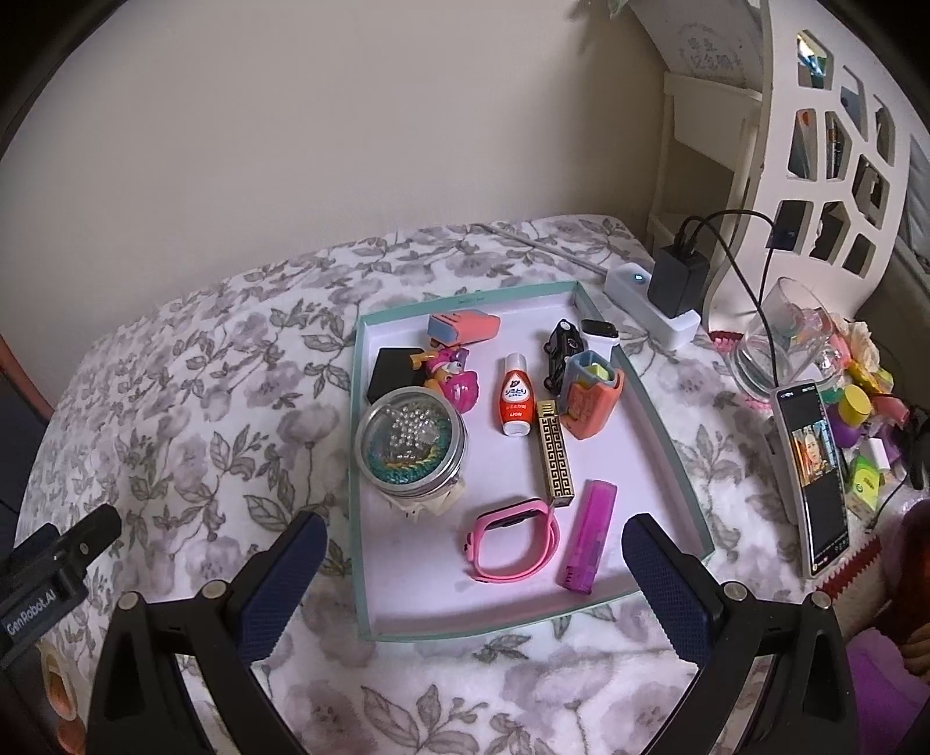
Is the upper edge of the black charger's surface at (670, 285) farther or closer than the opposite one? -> Closer.
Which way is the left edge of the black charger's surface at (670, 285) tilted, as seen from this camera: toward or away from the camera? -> Away from the camera.
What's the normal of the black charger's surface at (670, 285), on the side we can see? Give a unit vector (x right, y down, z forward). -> x=-0.88, y=0.43, z=-0.19
